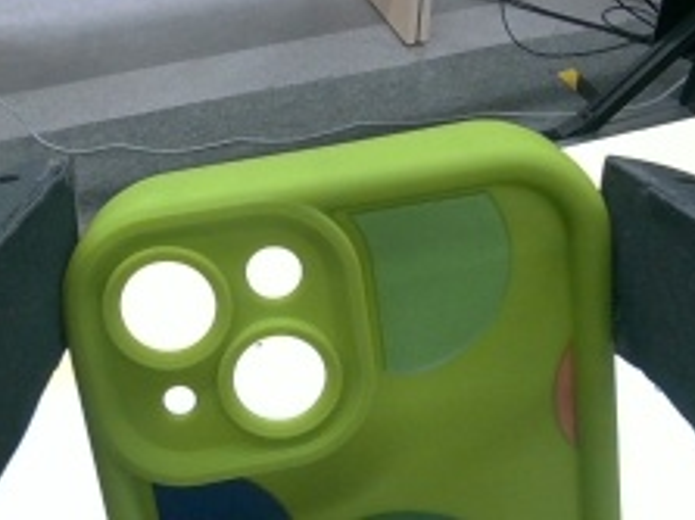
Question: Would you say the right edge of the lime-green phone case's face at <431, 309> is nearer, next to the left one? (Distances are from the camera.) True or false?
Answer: False.

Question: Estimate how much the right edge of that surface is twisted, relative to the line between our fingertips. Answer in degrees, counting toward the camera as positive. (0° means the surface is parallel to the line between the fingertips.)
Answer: -2

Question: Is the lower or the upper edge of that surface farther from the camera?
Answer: The lower edge.

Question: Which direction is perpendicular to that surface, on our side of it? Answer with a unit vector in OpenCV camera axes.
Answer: [0.13, 0.32, -0.94]

